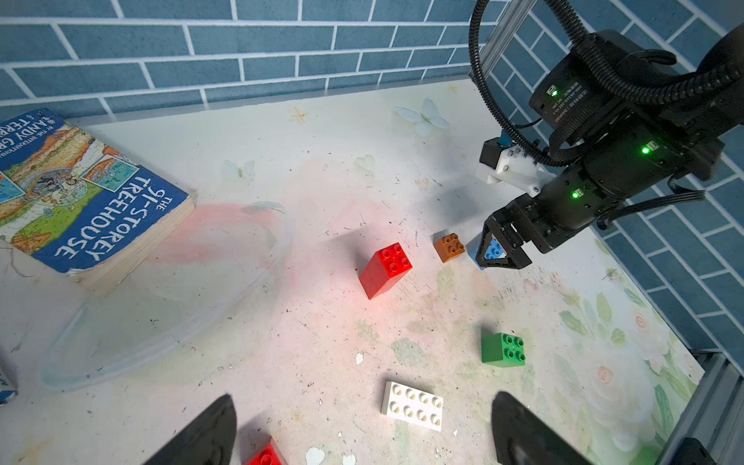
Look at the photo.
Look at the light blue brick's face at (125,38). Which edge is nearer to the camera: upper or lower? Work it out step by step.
Normal (right, down, forward): (0.46, 0.84, -0.29)
Result: Upper.
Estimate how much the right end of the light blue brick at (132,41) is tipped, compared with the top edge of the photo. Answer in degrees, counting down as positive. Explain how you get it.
Ends: right (186,41); left (68,42)
Result: 0
